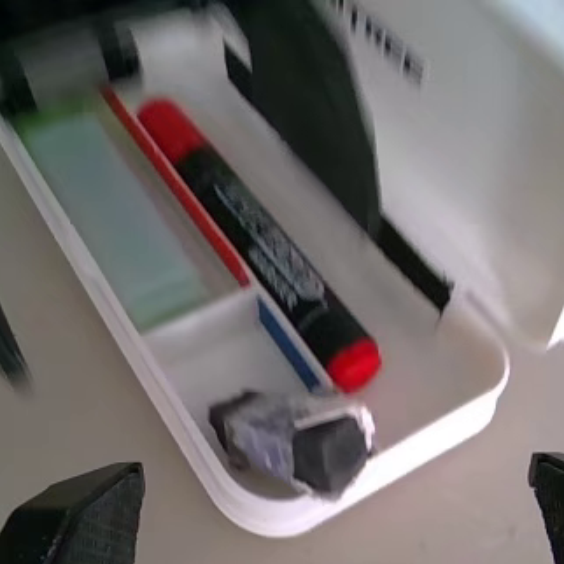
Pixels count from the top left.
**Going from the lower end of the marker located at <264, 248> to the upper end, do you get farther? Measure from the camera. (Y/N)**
Y

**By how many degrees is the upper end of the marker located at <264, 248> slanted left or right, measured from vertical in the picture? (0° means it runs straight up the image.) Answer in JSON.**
{"direction": "left", "degrees": 37}

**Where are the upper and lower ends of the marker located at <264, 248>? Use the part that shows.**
<151, 99> and <367, 383>

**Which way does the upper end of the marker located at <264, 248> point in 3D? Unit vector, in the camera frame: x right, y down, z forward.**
x=-0.52, y=-0.68, z=0.52

